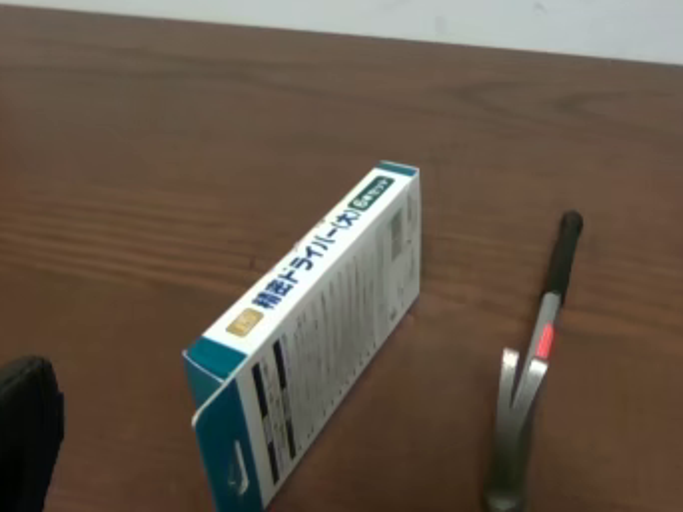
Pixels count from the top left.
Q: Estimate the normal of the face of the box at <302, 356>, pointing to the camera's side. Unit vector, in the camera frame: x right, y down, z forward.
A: [0.85, 0.29, -0.44]
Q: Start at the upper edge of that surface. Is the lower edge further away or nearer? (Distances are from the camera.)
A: further away
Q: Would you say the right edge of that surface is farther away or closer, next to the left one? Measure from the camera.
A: farther away
